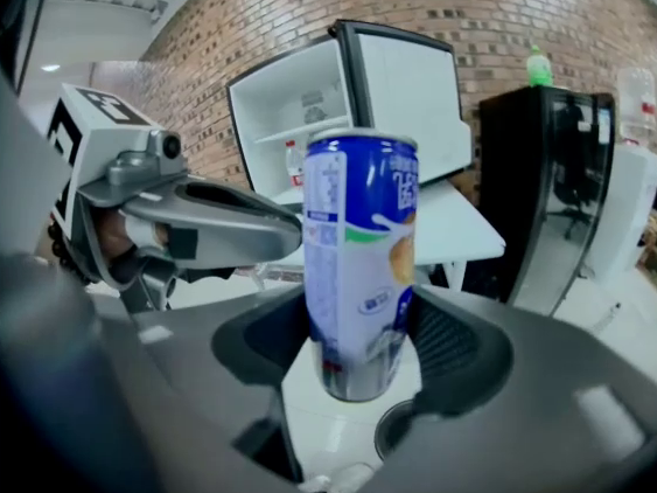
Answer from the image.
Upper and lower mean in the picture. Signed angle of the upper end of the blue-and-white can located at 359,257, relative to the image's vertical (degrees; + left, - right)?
0

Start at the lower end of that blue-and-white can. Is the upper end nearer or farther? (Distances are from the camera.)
nearer

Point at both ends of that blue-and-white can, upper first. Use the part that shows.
359,128 and 358,401

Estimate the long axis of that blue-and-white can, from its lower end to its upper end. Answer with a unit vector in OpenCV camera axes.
[-0.03, -0.96, -0.28]

